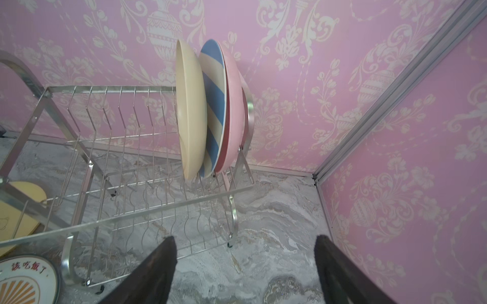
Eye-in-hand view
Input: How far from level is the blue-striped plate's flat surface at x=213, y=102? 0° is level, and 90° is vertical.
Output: 79 degrees.
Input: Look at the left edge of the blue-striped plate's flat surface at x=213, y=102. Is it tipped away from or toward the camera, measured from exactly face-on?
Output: Away.
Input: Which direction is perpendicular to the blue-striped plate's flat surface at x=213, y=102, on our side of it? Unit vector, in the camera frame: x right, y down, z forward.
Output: (-0.86, 0.00, -0.51)
